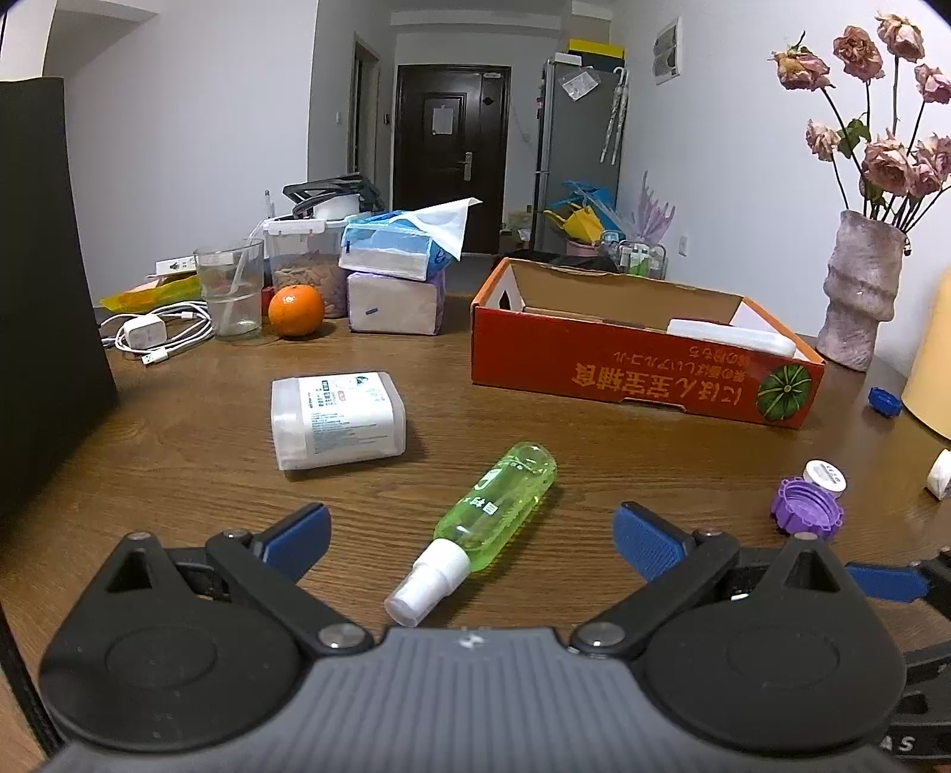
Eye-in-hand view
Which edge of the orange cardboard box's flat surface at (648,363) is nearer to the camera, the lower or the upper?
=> upper
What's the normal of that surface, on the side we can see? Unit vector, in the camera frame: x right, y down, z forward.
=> [-0.19, 0.49, -0.85]
